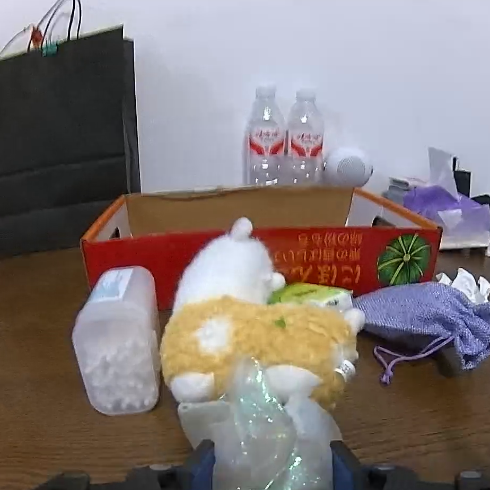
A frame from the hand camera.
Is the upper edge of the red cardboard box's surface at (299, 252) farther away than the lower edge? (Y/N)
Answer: N
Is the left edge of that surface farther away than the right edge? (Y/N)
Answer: N
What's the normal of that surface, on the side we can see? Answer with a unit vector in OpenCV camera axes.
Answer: x=0.13, y=0.32, z=-0.94
